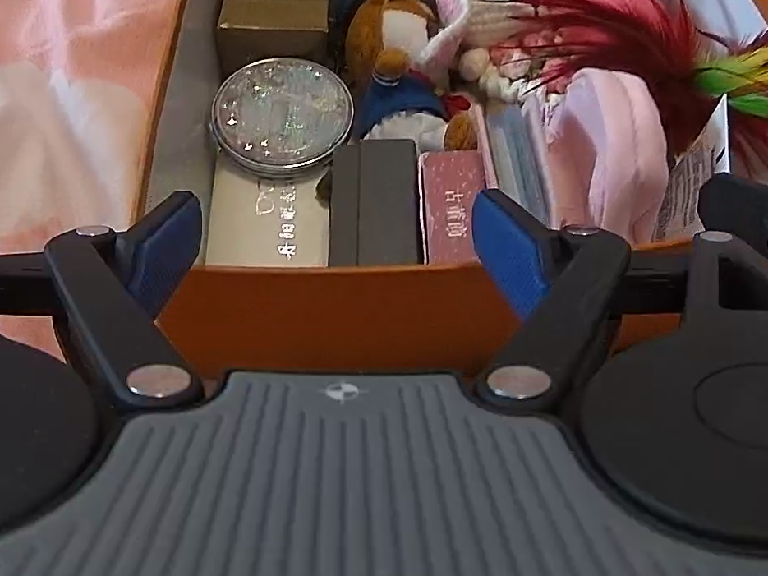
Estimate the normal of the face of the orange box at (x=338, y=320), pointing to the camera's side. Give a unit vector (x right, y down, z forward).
(0.04, 0.90, -0.43)
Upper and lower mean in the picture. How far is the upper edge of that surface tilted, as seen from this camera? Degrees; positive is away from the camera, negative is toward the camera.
-68
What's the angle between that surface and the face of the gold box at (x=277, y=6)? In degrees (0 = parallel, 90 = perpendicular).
85°
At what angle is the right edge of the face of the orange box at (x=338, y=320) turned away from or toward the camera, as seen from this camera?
0°
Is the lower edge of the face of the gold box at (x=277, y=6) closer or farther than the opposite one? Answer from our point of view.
closer
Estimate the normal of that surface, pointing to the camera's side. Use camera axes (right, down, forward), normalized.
(0.09, -0.36, -0.93)
